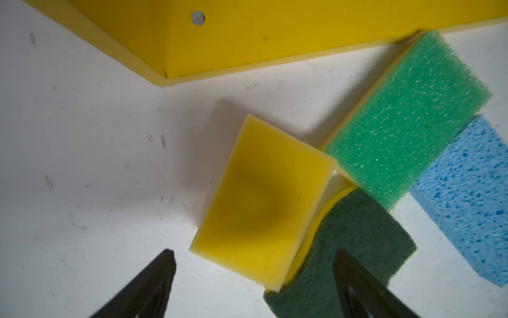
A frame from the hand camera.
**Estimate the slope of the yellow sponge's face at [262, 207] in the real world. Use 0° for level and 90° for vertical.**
2°

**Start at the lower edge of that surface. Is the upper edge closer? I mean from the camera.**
yes

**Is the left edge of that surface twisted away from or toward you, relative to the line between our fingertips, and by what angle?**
toward by 3°

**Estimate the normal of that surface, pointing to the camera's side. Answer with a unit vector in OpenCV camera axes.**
(0.06, 0.08, -0.99)

